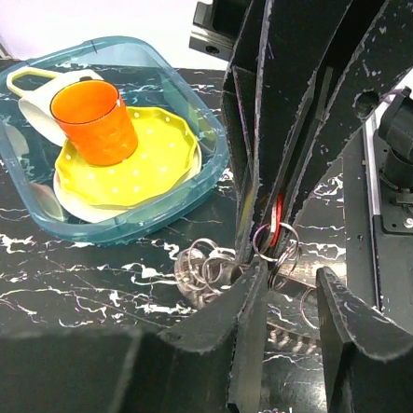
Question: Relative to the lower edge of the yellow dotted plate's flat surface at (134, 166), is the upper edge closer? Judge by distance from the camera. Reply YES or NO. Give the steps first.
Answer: Normal (right, down, forward): [-0.17, -0.56, -0.81]
Result: NO

